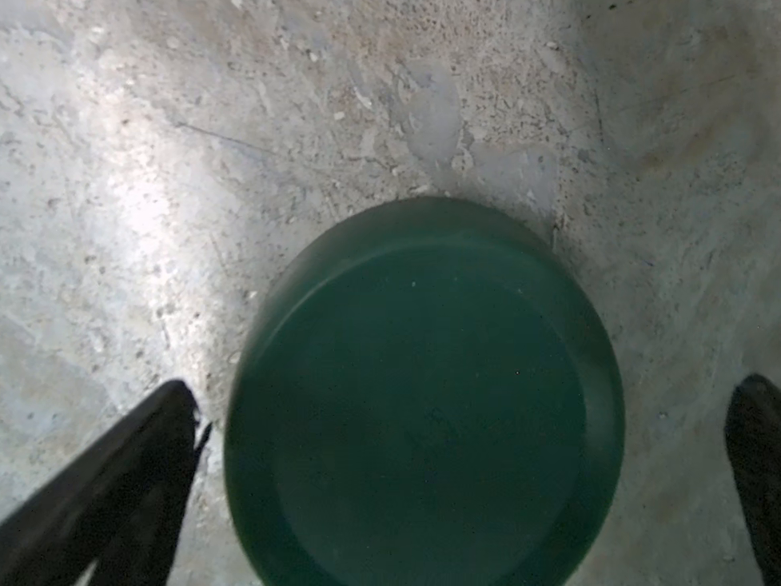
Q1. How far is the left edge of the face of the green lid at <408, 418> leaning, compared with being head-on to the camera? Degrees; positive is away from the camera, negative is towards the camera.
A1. -4

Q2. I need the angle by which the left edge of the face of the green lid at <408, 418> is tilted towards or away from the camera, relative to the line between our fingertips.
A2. Towards the camera by 8°

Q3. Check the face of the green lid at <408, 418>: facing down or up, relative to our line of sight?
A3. Down

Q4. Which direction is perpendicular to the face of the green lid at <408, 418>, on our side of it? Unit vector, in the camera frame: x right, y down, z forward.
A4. x=0.02, y=0.38, z=-0.92

